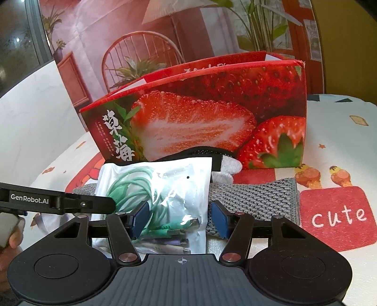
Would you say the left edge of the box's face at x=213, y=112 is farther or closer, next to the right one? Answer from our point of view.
Farther.
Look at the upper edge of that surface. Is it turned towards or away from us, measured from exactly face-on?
Towards us.
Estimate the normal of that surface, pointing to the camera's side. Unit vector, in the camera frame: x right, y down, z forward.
x=-0.26, y=0.58, z=-0.77
